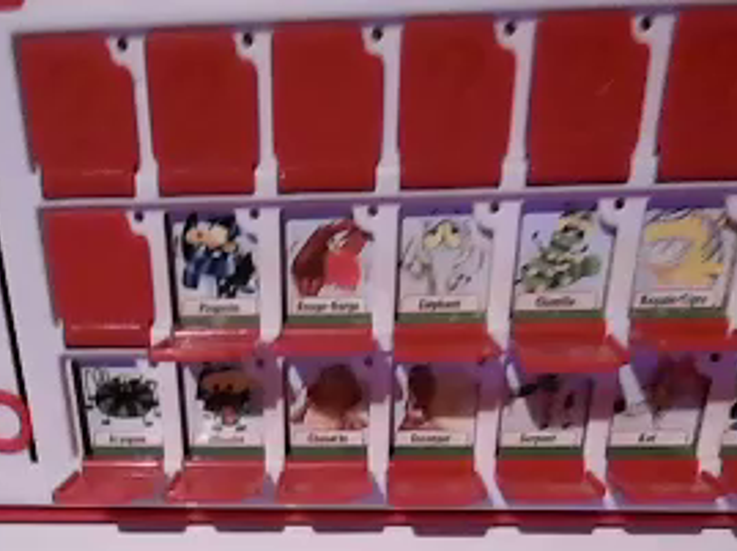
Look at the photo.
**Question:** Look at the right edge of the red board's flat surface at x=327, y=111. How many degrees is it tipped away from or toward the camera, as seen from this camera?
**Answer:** Toward by 2 degrees.

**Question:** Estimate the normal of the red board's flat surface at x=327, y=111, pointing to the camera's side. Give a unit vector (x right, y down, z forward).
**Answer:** (0.01, 0.24, -0.97)

